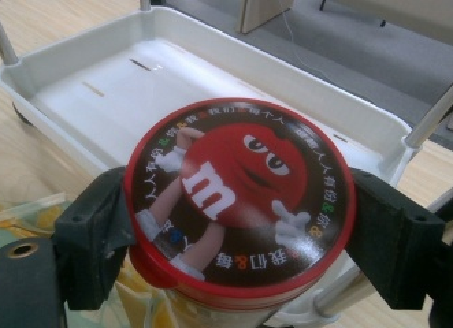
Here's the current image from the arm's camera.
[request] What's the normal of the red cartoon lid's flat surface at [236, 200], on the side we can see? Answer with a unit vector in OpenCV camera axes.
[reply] x=0.07, y=-0.55, z=-0.83
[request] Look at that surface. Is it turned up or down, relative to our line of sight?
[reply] Up
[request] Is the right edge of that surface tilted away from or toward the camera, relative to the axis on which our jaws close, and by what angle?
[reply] 0°
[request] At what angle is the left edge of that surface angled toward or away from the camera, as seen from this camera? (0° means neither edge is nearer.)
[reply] 6° toward the camera
